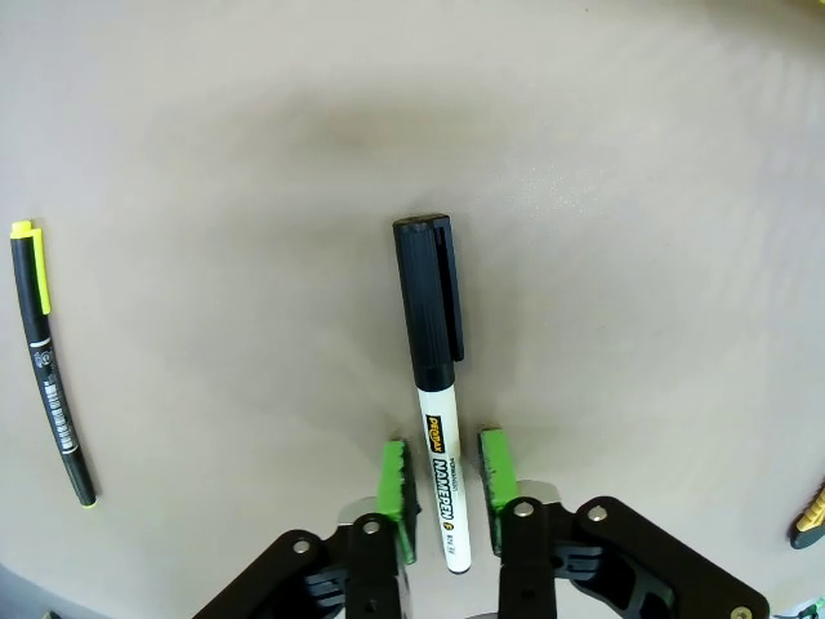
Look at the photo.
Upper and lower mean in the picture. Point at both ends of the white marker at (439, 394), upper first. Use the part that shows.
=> (420, 216) and (456, 573)
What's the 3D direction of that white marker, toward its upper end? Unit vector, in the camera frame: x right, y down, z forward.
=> [-0.11, -0.94, -0.32]
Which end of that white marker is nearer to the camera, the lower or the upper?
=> the upper end
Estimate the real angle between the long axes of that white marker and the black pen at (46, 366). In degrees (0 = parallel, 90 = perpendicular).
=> 11 degrees
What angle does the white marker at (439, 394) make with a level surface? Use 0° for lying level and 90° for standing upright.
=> 0 degrees
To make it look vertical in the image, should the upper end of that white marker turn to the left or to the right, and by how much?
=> turn it 6 degrees to the right
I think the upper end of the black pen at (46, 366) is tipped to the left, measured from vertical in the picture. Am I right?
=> yes
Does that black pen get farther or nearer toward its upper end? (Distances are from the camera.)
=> nearer
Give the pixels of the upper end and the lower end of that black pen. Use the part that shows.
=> (24, 220) and (90, 506)
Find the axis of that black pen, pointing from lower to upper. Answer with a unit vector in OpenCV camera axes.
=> [0.08, -0.94, -0.33]
